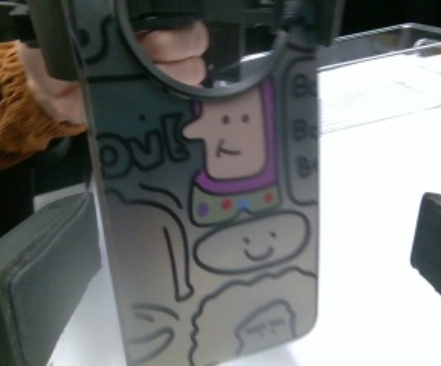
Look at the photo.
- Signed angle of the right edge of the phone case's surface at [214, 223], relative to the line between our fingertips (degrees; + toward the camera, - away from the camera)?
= -15
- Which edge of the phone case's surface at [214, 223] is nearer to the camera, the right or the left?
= Left.
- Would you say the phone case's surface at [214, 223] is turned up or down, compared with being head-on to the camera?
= Down.
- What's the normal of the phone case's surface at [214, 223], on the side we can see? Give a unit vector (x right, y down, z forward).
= x=0.25, y=0.22, z=-0.94
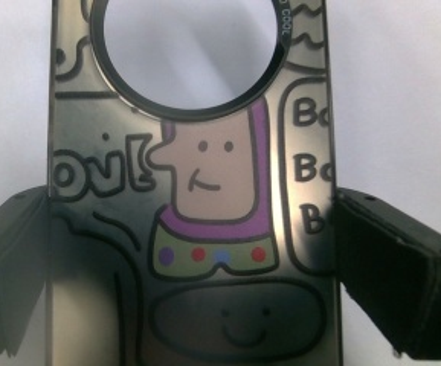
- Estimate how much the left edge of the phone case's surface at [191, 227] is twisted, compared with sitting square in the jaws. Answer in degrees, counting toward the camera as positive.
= -2
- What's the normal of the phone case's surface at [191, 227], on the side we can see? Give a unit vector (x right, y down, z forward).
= x=0.15, y=-0.06, z=-0.99
